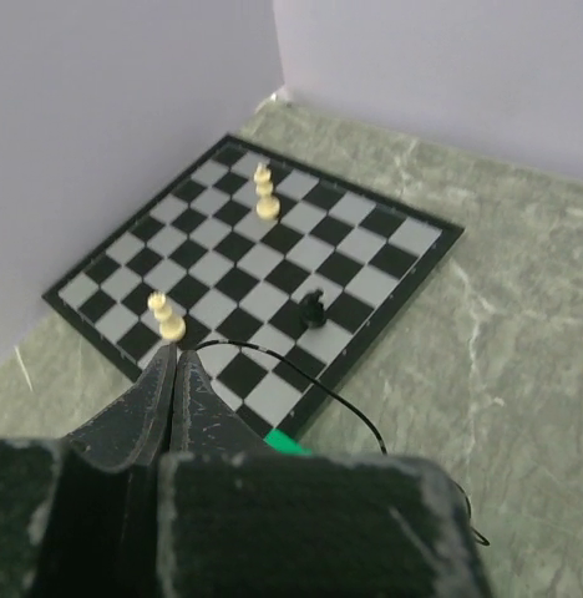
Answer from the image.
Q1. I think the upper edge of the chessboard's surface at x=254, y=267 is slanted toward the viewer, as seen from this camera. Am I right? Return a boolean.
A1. False

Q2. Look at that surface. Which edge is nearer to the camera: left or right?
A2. Right

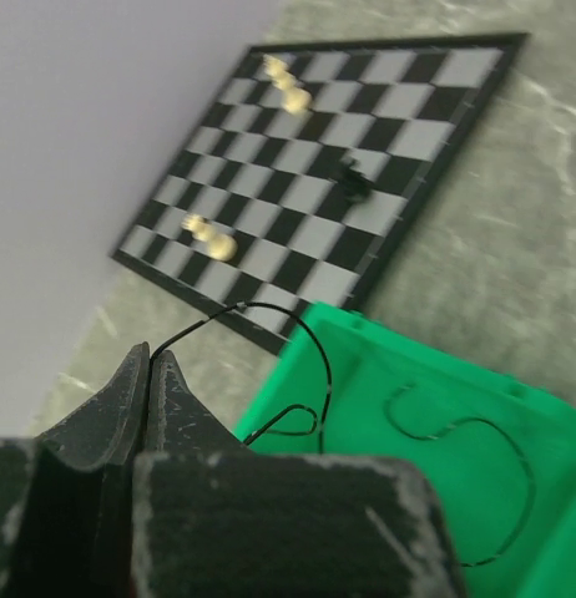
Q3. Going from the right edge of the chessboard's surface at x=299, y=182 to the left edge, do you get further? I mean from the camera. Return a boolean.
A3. True

